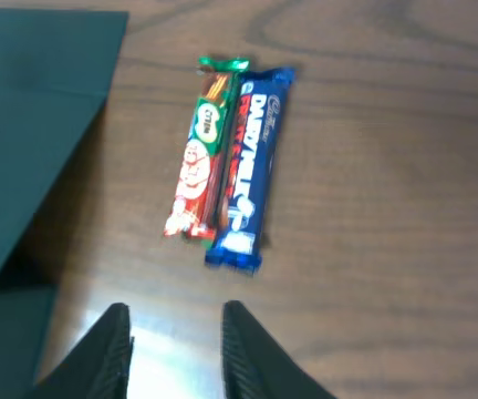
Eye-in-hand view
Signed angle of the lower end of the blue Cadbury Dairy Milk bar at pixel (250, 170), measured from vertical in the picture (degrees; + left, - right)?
9

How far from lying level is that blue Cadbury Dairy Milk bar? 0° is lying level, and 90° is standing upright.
1 deg

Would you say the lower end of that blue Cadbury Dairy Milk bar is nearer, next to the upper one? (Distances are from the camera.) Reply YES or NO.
YES

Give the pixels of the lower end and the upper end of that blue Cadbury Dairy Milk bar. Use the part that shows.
(234, 269) and (267, 65)

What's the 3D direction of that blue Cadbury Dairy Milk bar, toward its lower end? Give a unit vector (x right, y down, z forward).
(-0.16, 0.98, -0.13)

